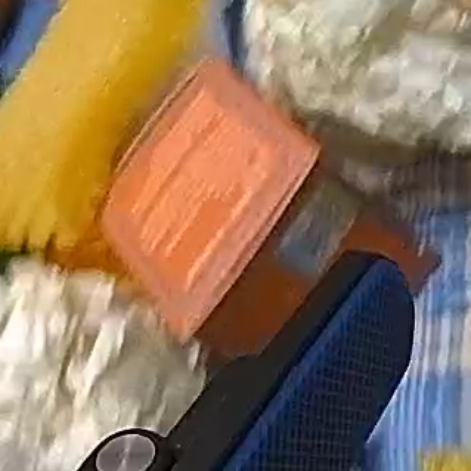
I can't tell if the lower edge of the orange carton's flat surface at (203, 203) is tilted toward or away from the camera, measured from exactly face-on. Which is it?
Toward.
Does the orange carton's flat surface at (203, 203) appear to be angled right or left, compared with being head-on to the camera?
Left.
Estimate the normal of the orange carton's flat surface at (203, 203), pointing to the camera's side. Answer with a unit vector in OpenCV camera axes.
x=-0.62, y=-0.41, z=-0.67
